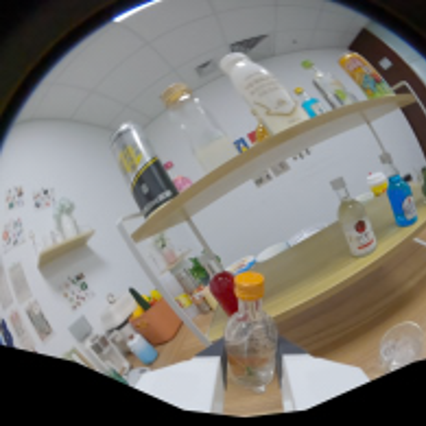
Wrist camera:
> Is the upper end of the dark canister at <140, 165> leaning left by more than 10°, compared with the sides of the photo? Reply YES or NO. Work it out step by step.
Ends: upper <120, 126>; lower <163, 205>
Result: YES
